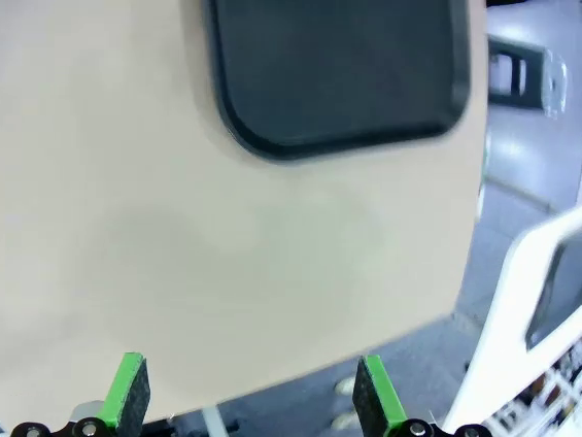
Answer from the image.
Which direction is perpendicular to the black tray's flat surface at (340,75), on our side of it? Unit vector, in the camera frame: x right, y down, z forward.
[0.44, 0.34, -0.83]
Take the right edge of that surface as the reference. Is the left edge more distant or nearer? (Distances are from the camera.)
nearer
